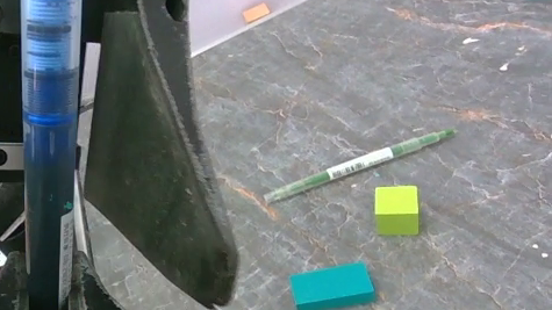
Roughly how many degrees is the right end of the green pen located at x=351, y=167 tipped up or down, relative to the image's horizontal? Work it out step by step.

Ends: right x=454, y=130; left x=265, y=199
Result: 20° up

